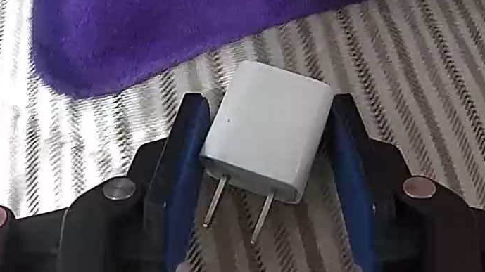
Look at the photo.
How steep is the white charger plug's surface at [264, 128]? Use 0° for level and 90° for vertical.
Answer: 0 degrees
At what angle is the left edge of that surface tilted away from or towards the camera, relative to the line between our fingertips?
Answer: 0 degrees
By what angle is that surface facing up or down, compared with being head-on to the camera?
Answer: up by 18 degrees
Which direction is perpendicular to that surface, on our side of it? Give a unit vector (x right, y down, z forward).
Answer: (-0.03, -0.29, -0.96)
